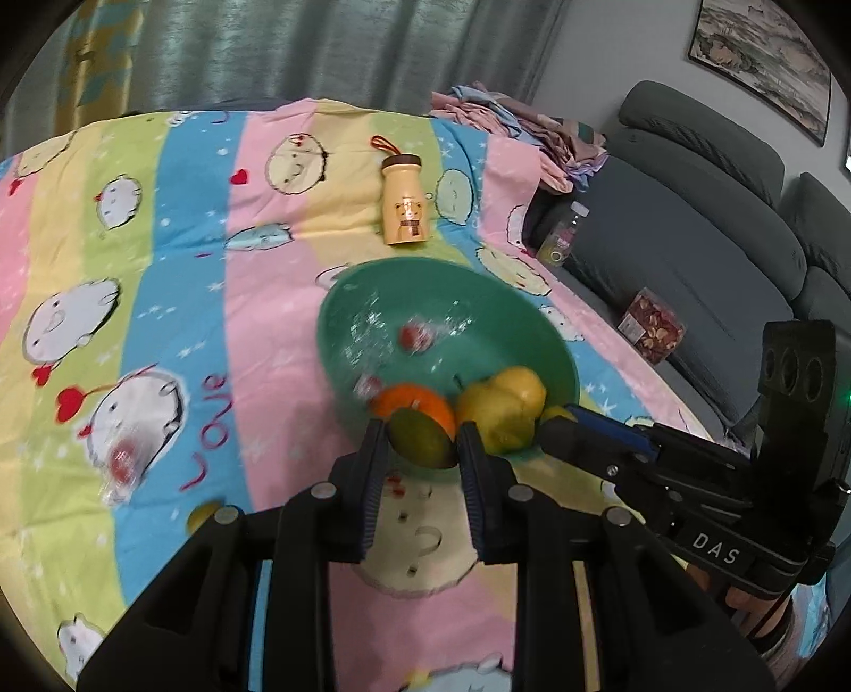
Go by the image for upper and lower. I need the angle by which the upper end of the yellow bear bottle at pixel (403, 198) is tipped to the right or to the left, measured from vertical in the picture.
To the left by 6 deg
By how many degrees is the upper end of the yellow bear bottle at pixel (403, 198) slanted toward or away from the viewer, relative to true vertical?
Away from the viewer by 35 deg
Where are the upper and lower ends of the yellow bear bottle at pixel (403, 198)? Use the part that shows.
(398, 152) and (408, 244)
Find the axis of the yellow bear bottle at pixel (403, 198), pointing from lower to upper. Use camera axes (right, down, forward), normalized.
[-0.11, -0.98, -0.17]
